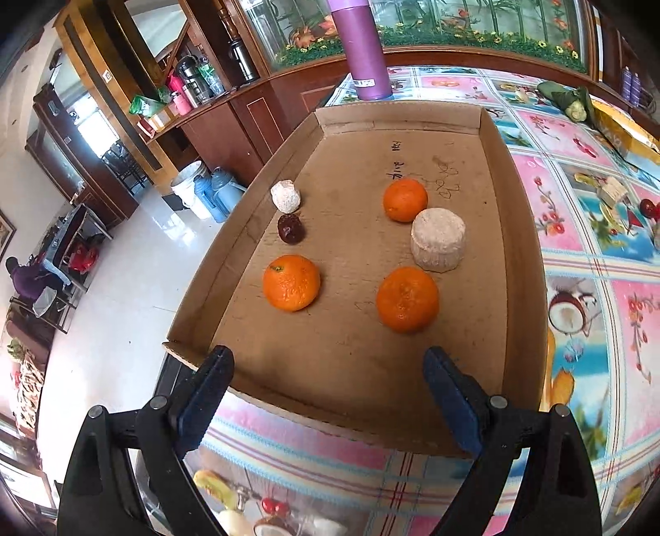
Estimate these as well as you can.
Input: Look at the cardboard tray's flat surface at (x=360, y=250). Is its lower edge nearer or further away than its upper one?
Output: Nearer.
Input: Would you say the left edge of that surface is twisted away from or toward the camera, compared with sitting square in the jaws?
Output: Away.
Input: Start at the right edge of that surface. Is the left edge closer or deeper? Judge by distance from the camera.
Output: Deeper.
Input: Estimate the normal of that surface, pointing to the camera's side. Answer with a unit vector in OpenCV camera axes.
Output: (-0.27, -0.54, -0.79)
